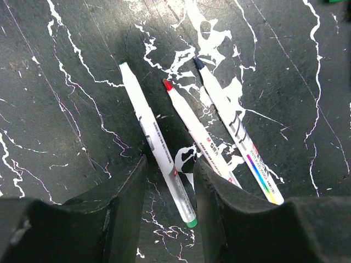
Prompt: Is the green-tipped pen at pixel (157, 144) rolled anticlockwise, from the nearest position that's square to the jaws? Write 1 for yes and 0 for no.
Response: 1

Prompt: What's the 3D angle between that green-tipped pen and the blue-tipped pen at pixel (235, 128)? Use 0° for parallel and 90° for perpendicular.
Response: 13°

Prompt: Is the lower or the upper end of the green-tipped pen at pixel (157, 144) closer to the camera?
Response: upper

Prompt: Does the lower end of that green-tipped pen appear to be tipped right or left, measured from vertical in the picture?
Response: right

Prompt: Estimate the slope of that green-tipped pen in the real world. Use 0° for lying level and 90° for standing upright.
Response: 3°

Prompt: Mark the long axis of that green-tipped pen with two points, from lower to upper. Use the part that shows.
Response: (193, 227) and (122, 62)

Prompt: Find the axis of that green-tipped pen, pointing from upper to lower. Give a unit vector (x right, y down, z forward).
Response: [0.34, 0.87, 0.35]

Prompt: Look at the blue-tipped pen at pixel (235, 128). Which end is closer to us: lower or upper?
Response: upper

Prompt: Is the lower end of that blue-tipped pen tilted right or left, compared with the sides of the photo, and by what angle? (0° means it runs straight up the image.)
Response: 30° right

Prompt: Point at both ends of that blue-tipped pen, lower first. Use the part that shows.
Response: (279, 205) and (195, 57)

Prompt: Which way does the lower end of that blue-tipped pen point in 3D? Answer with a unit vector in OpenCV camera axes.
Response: [0.54, 0.78, 0.32]

